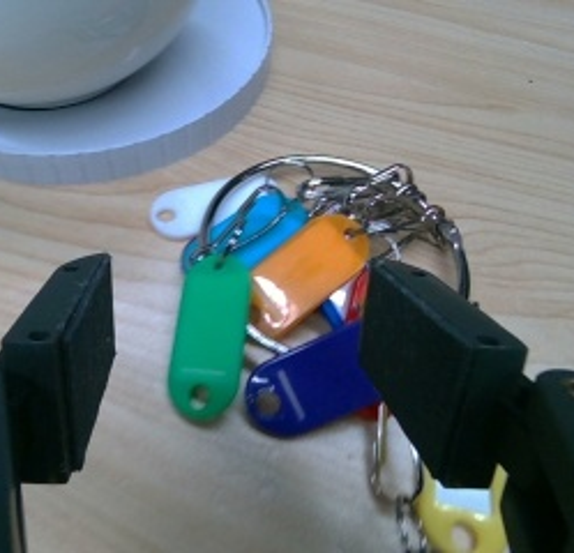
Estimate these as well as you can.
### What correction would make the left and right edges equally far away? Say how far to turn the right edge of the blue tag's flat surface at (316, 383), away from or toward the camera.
turn it toward the camera by 3 degrees

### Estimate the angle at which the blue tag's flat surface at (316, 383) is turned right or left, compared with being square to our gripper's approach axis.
left by 12 degrees

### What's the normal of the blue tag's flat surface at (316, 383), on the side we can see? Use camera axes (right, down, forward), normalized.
(-0.01, -0.03, -1.00)

